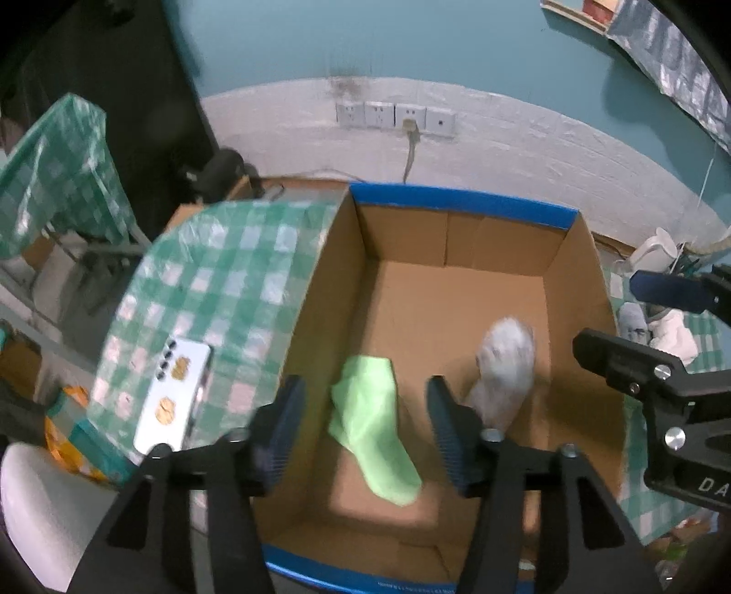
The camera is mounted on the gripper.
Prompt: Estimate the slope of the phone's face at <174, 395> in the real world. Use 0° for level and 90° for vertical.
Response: 7°

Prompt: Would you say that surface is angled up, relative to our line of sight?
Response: Yep

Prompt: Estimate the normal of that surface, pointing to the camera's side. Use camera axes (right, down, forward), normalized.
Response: [0.04, -0.56, -0.83]

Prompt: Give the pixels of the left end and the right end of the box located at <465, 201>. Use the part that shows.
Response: <350, 193> and <577, 222>

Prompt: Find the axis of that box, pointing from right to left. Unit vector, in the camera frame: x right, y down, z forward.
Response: [-0.96, -0.12, 0.24]

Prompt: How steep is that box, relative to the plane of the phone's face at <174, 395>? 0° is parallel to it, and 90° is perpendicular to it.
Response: 10°

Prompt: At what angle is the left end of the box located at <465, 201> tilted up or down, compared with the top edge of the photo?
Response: Up by 7°

